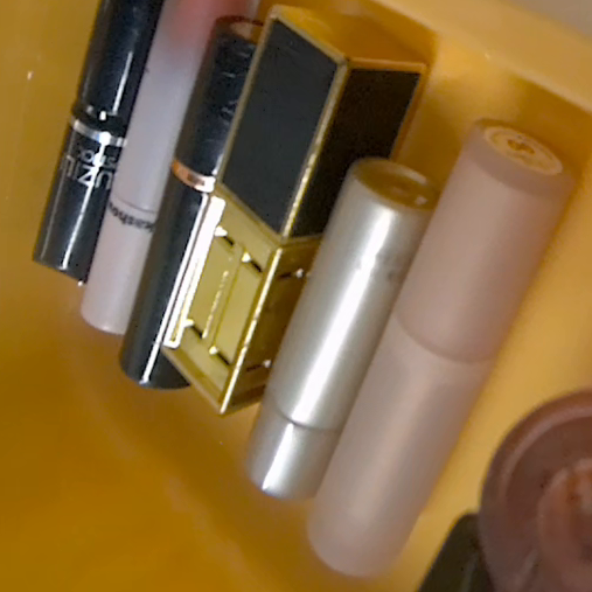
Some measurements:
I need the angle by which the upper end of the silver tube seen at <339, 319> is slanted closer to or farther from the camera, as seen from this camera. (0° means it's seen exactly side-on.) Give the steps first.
Ends: upper <398, 164>; lower <271, 495>
Axis, lower to upper (right, down, forward): (0.28, -0.80, -0.53)
Result: 34 degrees closer to the camera.

